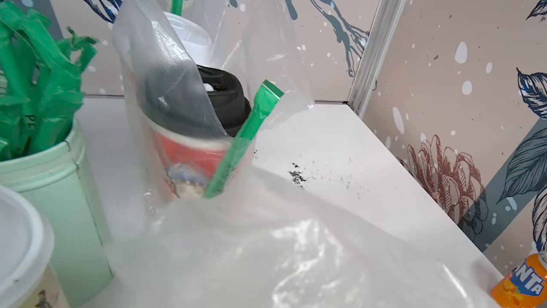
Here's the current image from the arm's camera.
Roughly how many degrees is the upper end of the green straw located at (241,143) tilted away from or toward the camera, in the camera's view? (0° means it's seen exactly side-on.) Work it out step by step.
Ends: upper (275,85); lower (208,199)
Axis, lower to upper (right, down, forward): x=0.49, y=-0.65, z=-0.58
Result: 39 degrees toward
